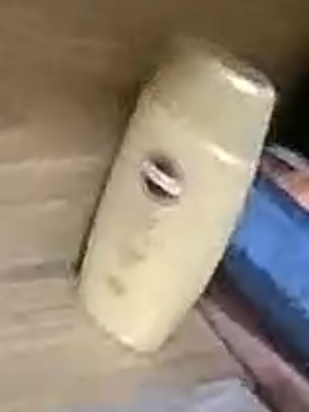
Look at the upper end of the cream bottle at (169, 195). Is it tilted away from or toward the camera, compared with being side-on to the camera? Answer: Toward
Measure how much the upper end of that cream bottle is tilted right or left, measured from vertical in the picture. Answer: Right by 21 degrees
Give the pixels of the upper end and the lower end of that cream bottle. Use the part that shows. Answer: (222, 51) and (110, 339)
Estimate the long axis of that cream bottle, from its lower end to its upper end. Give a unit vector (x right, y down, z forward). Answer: [0.38, -0.85, -0.37]
